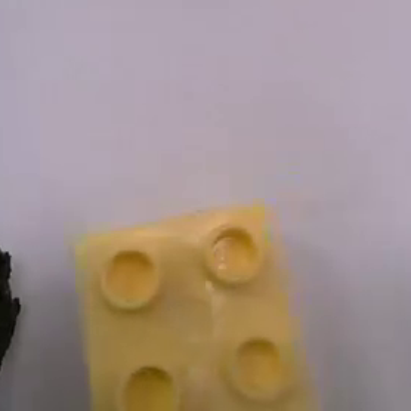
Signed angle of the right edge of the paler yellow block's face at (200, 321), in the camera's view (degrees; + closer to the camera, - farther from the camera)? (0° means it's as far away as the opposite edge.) -11
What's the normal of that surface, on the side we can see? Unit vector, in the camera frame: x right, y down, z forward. [0.20, -0.14, -0.97]
